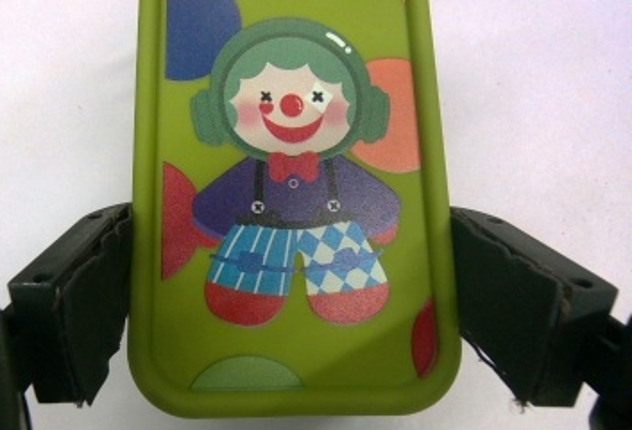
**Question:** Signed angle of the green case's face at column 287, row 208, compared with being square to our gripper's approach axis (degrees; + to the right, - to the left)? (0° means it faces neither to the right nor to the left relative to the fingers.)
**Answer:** 1

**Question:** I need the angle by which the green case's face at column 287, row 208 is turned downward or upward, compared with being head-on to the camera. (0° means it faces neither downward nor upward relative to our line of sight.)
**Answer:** 10° upward

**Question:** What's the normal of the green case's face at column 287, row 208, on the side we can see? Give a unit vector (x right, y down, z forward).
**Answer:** x=0.18, y=-0.15, z=-0.97

